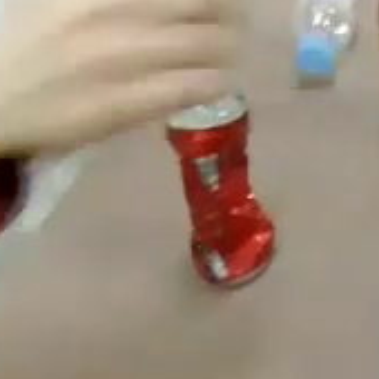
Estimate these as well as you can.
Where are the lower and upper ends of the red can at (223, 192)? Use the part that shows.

(242, 284) and (204, 100)

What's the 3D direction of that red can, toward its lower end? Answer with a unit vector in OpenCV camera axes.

[0.19, 0.79, 0.58]

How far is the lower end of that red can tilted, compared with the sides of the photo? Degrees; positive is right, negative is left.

12

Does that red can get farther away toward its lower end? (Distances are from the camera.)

yes

